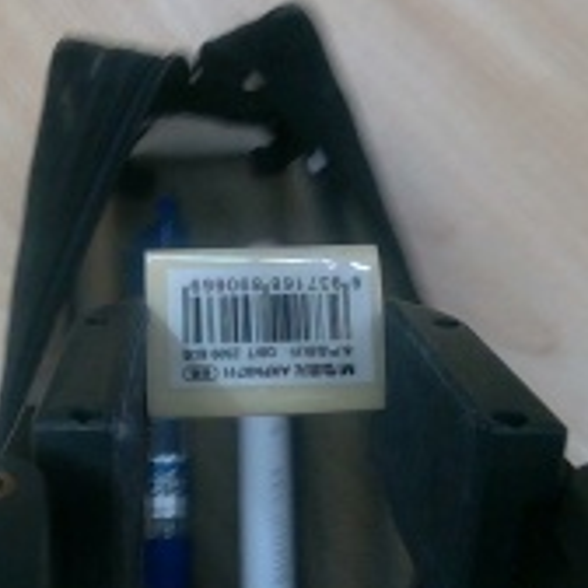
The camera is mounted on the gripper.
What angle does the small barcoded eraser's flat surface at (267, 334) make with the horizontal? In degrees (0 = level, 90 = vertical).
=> 15 degrees
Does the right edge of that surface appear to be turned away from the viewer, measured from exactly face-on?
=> yes
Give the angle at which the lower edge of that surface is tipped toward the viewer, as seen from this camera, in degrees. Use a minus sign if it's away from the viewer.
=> 1
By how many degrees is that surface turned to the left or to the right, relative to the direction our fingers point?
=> 2 degrees right
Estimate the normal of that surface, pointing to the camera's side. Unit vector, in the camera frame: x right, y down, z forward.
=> (0.18, -0.06, -0.98)
